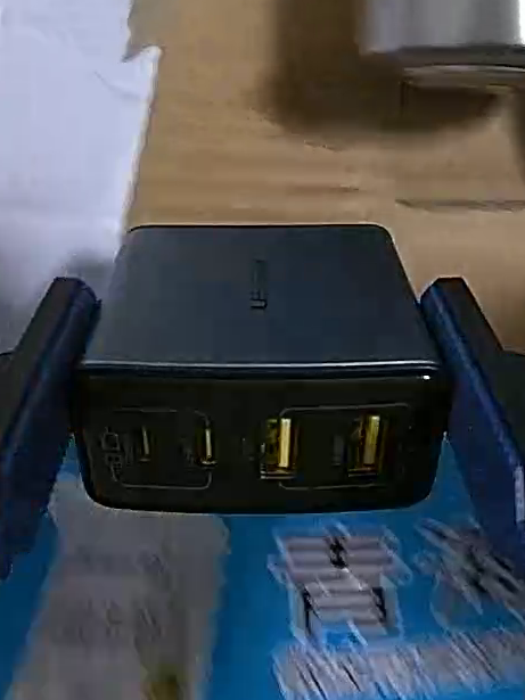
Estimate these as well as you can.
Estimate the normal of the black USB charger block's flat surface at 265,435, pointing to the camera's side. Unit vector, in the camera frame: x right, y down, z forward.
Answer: [0.07, 0.51, -0.86]
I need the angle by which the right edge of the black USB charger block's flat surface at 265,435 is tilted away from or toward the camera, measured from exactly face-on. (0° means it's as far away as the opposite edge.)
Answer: away from the camera by 5°
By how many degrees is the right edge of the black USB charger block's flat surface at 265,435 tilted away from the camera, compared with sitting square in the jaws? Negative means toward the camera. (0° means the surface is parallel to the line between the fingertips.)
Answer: 3
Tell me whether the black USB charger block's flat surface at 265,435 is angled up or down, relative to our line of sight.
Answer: down
